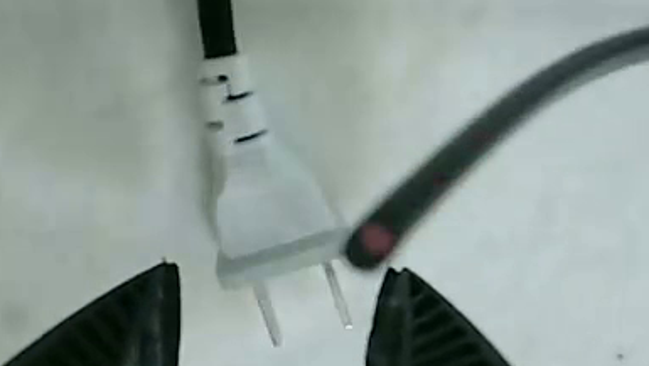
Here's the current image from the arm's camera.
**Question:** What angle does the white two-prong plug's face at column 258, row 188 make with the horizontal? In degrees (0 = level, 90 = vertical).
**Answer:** 1 degree

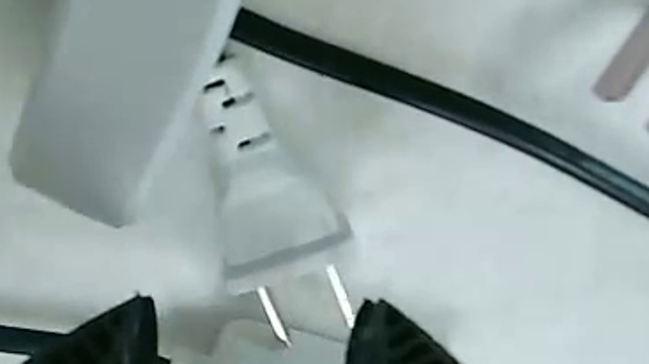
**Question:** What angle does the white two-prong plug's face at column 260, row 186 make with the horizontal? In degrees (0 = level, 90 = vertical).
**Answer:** 8 degrees

